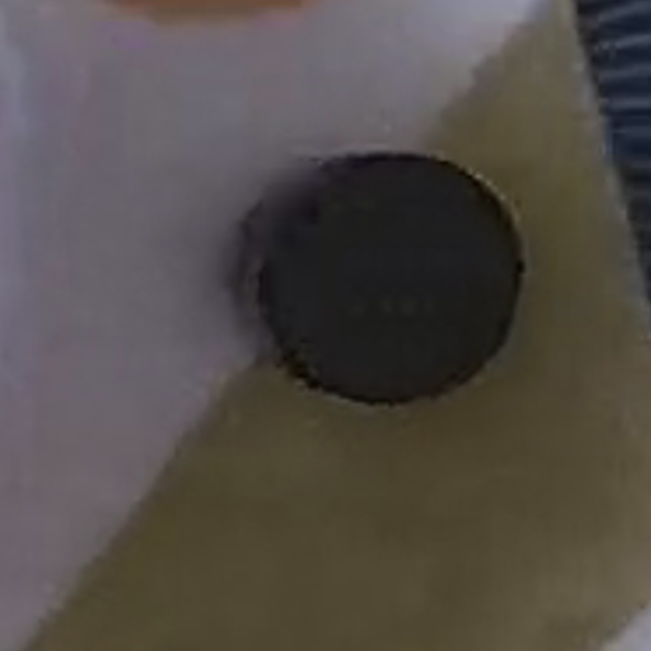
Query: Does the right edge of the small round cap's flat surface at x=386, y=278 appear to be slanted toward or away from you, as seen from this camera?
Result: away from me
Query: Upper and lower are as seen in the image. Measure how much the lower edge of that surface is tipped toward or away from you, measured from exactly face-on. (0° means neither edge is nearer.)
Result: 3° away from me
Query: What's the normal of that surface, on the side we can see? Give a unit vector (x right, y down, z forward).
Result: x=0.12, y=0.07, z=-0.99
